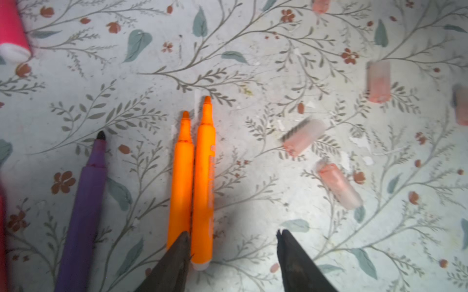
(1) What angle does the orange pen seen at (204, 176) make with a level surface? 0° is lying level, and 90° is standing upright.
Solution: 2 degrees.
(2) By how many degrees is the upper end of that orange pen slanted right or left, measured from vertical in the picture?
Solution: Right by 2 degrees.
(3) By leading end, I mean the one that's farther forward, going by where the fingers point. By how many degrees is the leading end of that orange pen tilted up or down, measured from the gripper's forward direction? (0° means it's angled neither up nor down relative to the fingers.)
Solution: Up by 52 degrees.
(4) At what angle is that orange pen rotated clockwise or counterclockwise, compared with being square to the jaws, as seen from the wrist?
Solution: Clockwise by 1 degree.
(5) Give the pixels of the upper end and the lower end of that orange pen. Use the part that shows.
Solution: (207, 96) and (200, 270)
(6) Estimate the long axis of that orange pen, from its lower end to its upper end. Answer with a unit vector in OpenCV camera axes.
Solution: [0.01, -0.98, 0.19]
